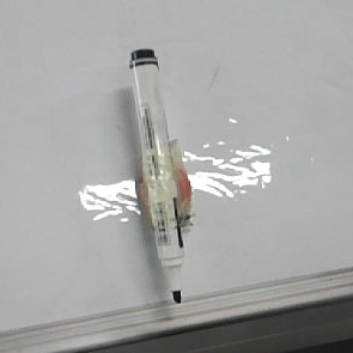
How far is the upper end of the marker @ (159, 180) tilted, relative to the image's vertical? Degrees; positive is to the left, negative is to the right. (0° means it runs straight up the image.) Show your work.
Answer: Ends: upper (140, 49); lower (177, 303)
Result: 8
